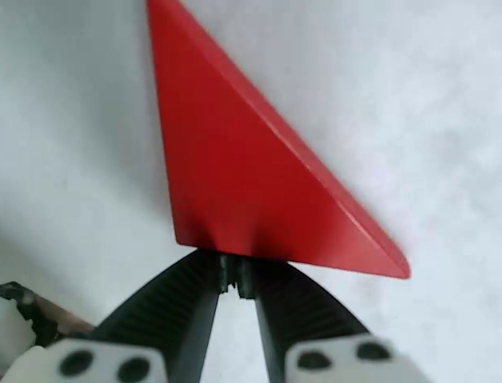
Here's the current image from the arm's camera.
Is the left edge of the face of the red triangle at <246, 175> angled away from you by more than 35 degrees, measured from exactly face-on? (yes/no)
no

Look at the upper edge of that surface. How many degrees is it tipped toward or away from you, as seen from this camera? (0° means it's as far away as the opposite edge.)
34 degrees toward

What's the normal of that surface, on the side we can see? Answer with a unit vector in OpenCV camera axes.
(-0.25, 0.57, -0.78)

